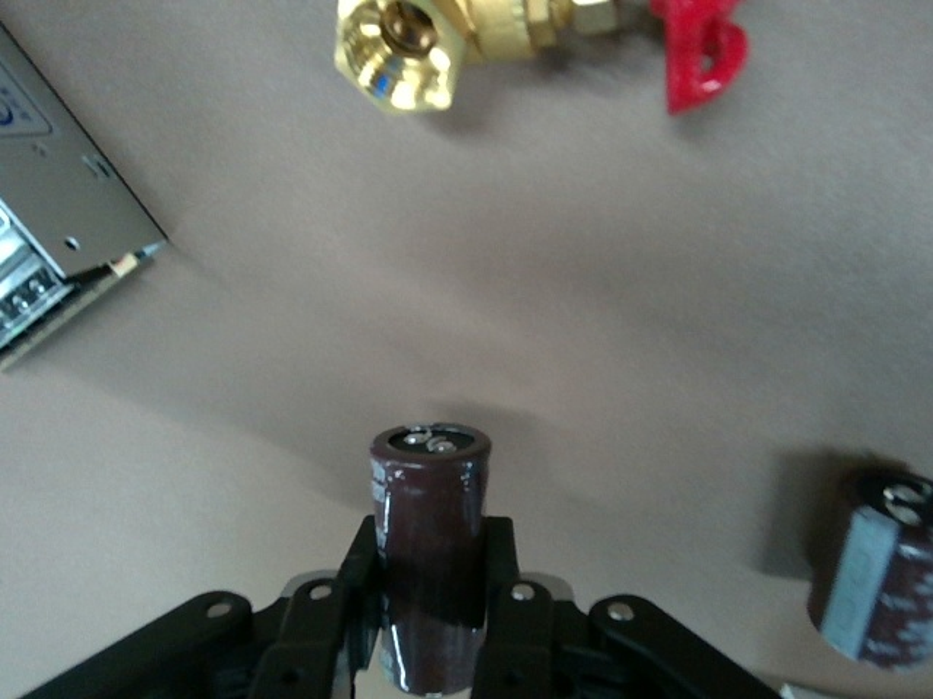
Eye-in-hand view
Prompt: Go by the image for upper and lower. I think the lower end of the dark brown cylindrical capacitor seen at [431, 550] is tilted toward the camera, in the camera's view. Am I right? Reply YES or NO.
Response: NO

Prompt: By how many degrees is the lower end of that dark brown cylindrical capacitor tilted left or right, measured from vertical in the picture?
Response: Right by 1°

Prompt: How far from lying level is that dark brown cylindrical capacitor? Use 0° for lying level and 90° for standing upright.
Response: 15°

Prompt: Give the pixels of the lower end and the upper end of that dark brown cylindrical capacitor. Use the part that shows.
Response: [433, 694] and [429, 424]

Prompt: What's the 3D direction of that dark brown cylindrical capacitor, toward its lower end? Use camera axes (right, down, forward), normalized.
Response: x=0.00, y=0.99, z=0.15

